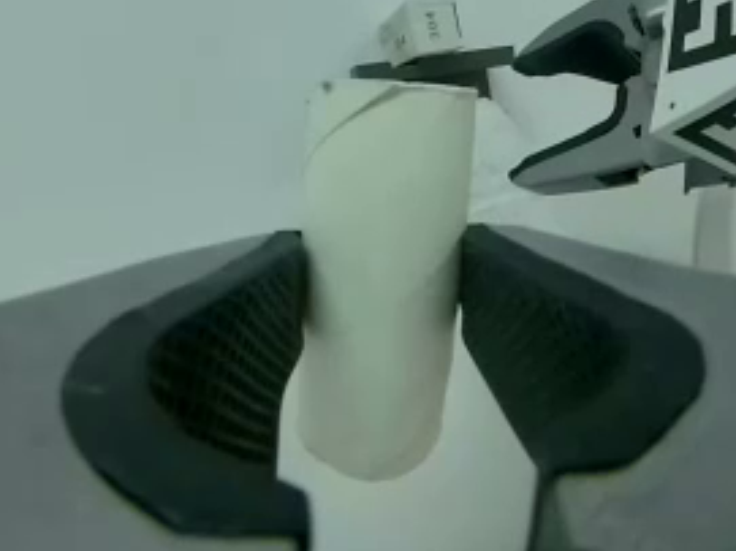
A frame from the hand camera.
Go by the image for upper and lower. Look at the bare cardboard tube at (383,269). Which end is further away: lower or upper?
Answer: Lower.
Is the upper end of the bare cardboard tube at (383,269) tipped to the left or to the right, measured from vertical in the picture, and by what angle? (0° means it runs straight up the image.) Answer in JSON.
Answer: {"direction": "right", "degrees": 5}
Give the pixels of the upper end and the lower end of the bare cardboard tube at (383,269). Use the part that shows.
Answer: (397,82) and (363,480)
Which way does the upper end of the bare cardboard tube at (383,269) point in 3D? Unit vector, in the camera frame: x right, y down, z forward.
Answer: x=0.07, y=-0.88, z=-0.47
